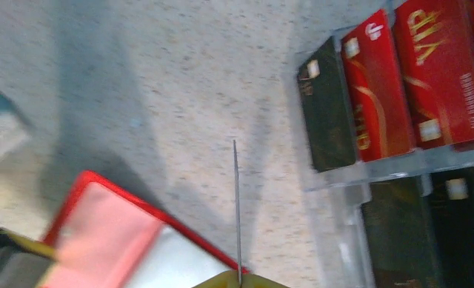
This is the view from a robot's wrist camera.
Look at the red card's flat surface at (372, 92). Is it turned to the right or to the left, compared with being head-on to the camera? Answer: To the left.
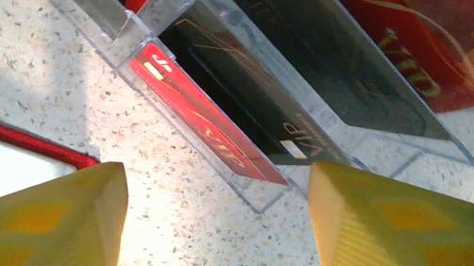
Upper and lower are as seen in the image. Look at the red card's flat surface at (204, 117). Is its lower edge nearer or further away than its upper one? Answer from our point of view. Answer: Further away.
